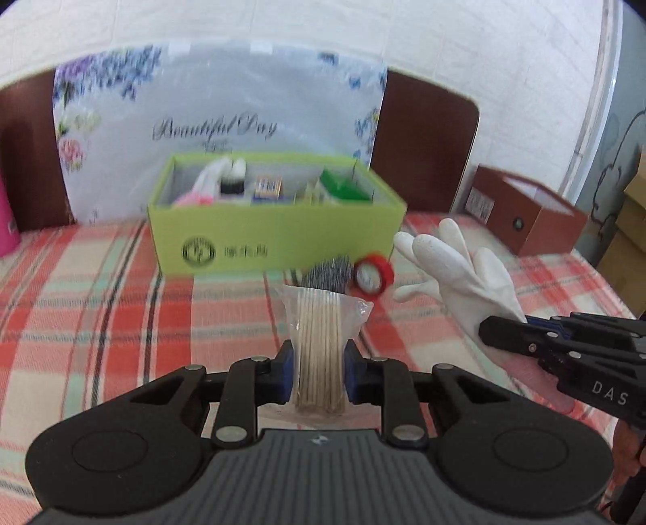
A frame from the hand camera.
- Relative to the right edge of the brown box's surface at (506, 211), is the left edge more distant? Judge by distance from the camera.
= Yes
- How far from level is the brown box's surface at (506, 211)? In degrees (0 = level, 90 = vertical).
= 89 deg
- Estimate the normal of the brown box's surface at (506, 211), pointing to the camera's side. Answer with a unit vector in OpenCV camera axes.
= x=-0.94, y=0.08, z=-0.34
